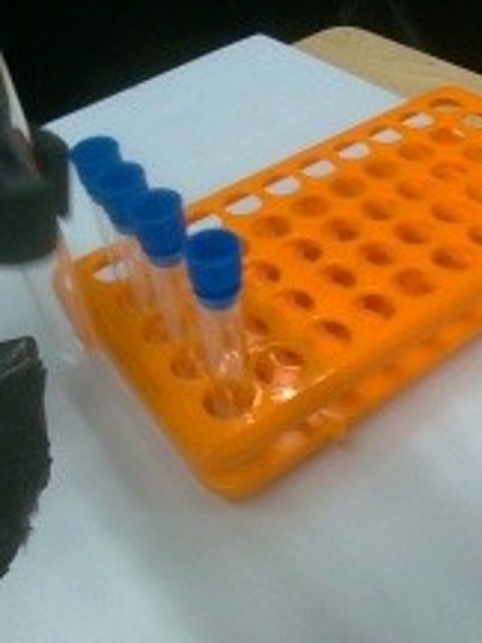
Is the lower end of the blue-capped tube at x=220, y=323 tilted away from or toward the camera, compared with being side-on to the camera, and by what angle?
49° away
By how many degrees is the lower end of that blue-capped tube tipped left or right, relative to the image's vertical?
8° right
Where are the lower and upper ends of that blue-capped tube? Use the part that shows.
x=233, y=415 and x=208, y=230
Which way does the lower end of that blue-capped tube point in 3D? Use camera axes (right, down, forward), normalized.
x=0.07, y=0.67, z=0.74
